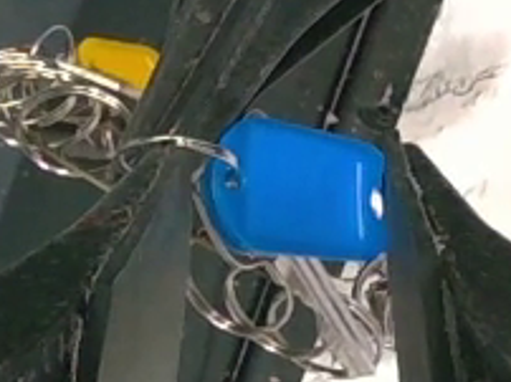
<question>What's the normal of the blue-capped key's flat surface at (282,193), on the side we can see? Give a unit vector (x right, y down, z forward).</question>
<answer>(0.47, 0.19, -0.86)</answer>
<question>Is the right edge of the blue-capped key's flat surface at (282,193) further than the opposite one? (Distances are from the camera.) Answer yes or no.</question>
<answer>Yes</answer>
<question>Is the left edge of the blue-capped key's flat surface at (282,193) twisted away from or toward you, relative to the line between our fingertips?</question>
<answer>Toward</answer>
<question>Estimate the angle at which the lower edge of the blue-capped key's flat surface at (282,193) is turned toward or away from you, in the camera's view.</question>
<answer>12° away</answer>
